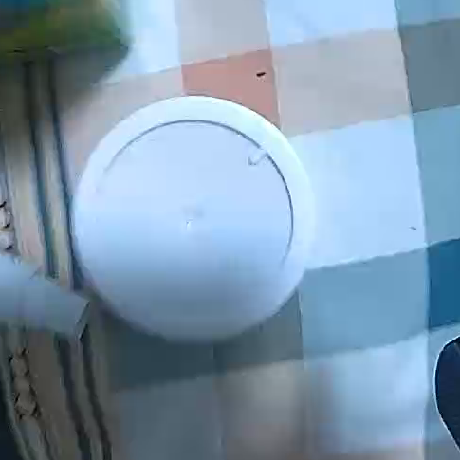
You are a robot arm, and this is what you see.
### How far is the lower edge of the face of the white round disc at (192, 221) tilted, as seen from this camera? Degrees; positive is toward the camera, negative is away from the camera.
-6

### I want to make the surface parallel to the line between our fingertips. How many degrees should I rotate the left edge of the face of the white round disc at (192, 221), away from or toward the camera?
turn it toward the camera by 5°

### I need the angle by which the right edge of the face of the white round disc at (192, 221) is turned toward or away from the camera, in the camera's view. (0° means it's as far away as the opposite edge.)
toward the camera by 5°

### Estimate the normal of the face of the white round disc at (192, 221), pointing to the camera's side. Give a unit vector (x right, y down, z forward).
x=-0.03, y=0.11, z=-0.99

